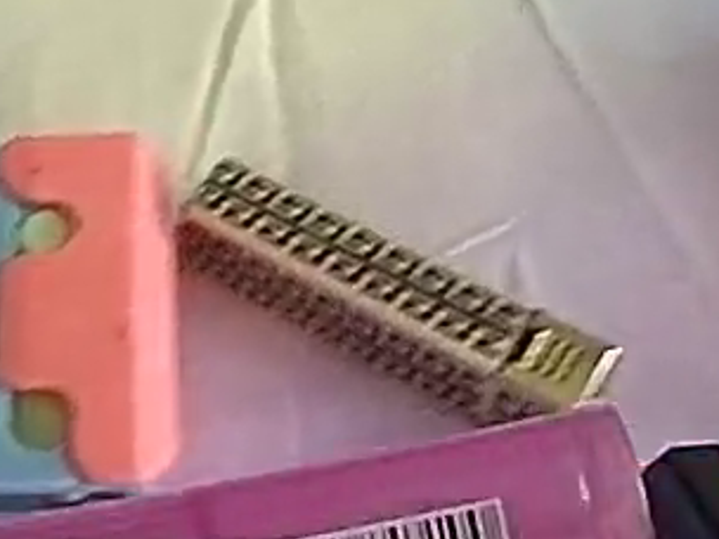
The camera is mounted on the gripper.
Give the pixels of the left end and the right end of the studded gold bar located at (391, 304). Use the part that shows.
(183, 196) and (599, 410)
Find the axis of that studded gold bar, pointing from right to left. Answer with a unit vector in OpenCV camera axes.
[-0.86, -0.44, 0.27]
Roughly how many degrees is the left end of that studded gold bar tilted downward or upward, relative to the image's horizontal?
27 deg up
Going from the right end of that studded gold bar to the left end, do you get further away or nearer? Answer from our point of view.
Further away
